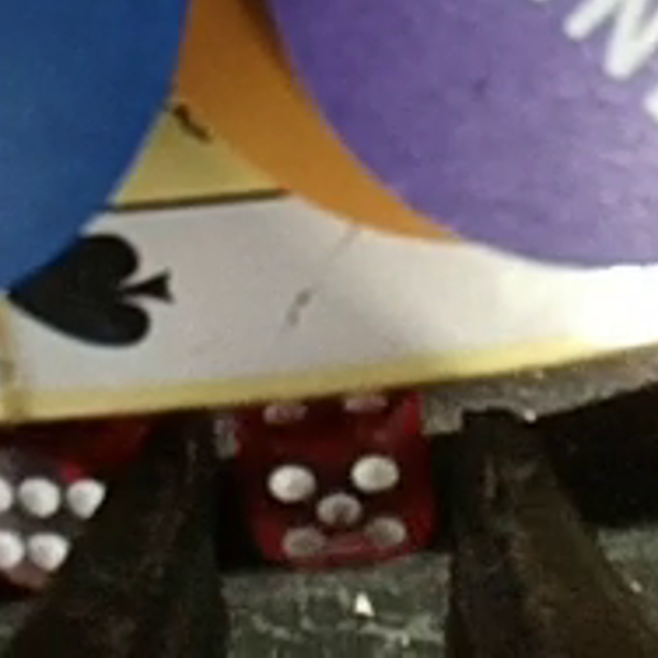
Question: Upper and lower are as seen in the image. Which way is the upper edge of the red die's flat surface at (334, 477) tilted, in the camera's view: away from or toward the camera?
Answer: toward

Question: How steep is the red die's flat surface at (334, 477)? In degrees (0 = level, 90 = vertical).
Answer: 5 deg

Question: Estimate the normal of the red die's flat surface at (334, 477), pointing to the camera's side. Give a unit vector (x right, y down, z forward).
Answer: [0.03, 0.46, -0.89]

